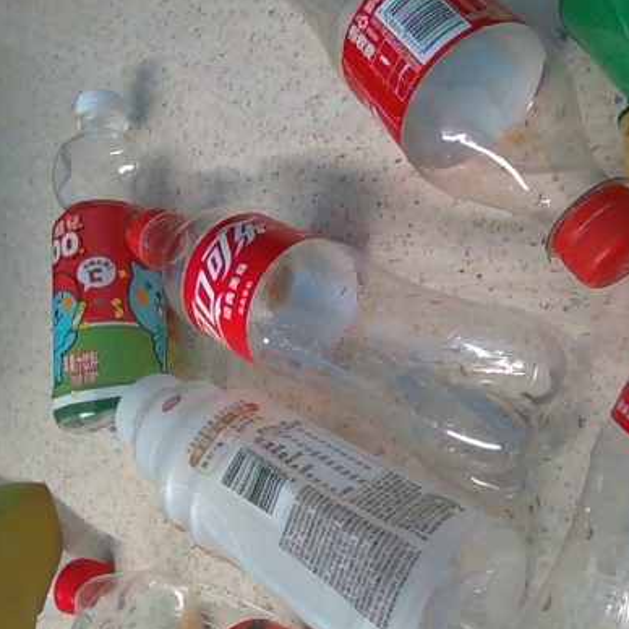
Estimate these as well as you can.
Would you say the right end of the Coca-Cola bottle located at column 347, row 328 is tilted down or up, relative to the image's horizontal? Down
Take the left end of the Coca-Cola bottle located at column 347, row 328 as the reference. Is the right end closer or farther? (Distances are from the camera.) Closer
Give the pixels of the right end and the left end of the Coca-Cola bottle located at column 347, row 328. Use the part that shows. column 564, row 437 and column 133, row 221
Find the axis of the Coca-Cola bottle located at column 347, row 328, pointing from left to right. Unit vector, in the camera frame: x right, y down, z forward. (0.71, 0.36, -0.60)
